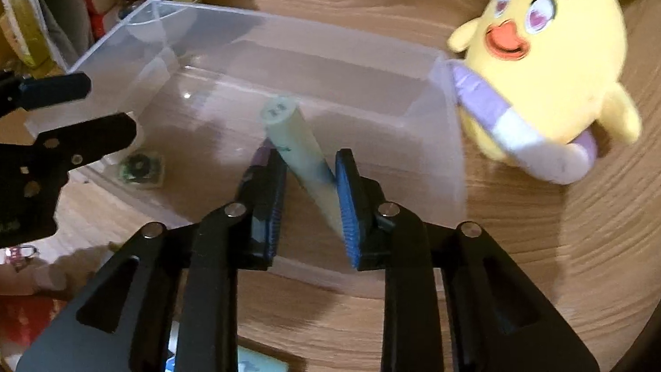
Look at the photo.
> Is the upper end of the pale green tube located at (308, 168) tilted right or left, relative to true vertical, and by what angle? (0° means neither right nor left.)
Left by 28°.
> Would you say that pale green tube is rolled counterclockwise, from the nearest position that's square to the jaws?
Yep.
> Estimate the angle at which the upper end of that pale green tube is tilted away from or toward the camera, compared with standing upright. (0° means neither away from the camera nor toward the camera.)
Away by 12°.
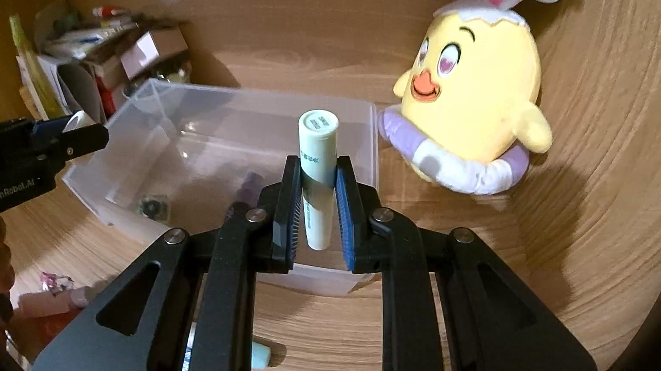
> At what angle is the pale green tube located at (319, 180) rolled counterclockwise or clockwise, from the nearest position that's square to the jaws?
Counterclockwise by 2°.
